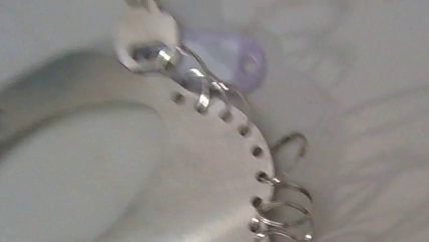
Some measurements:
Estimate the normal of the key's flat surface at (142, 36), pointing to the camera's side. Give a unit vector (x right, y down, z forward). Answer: x=-0.27, y=-0.20, z=-0.94
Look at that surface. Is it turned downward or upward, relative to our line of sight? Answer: Upward
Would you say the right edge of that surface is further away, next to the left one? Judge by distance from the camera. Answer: No
